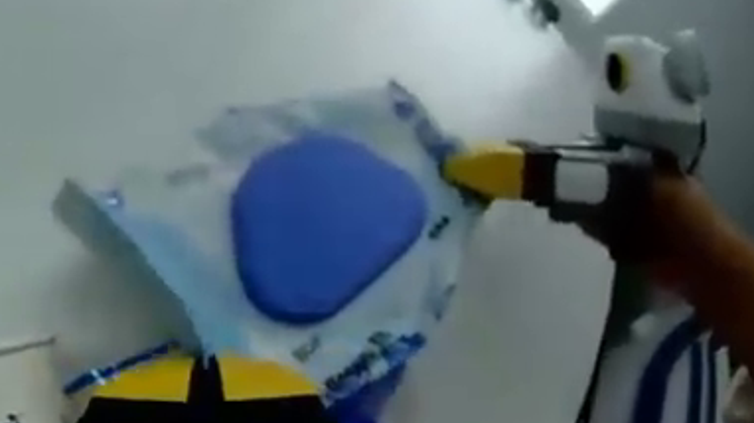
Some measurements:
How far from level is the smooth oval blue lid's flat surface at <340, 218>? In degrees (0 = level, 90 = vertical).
6 degrees.
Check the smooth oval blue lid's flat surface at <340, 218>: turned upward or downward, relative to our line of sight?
Up.
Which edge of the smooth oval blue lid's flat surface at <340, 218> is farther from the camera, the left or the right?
Right.
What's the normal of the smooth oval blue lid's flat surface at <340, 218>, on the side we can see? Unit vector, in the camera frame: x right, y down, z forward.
x=0.61, y=-0.52, z=-0.60
